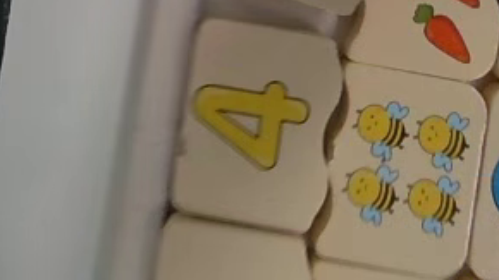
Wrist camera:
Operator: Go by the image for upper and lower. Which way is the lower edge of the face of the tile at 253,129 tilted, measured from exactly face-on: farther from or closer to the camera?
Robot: Farther from the camera
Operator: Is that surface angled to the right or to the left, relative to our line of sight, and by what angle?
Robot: To the right by 2°
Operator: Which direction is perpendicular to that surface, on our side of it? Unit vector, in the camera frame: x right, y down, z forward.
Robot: (0.02, 0.29, -0.96)
